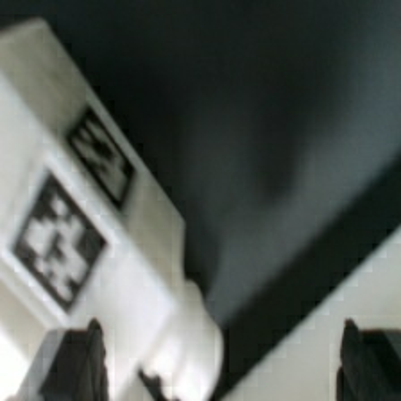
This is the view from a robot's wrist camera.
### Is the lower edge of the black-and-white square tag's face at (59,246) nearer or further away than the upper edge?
Further away.

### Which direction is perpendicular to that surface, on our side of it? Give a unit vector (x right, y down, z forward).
[0.02, 0.43, -0.90]

